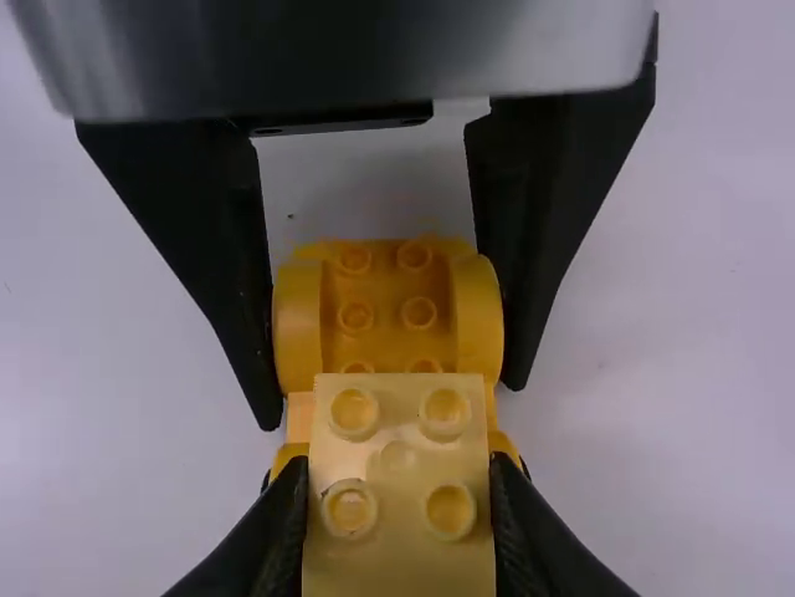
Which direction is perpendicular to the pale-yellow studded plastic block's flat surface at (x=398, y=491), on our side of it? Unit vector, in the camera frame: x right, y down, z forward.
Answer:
[-0.01, -0.47, -0.88]
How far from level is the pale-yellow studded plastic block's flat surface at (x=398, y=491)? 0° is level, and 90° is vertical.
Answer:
5°.
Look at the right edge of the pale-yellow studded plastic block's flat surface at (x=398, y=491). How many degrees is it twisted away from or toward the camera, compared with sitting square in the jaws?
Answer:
1° away.
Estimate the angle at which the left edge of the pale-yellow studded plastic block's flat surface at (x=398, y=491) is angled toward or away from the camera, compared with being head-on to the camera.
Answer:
0°.
